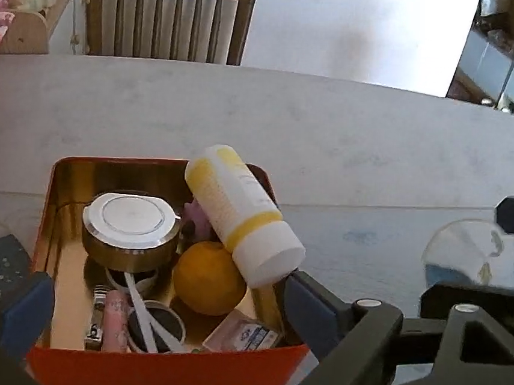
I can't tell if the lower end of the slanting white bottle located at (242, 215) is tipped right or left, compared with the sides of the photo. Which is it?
right
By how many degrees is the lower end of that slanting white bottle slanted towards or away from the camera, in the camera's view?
30° towards
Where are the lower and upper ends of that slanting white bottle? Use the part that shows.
(281, 278) and (202, 151)
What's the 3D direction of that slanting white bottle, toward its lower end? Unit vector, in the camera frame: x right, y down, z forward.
(0.49, 0.71, -0.50)
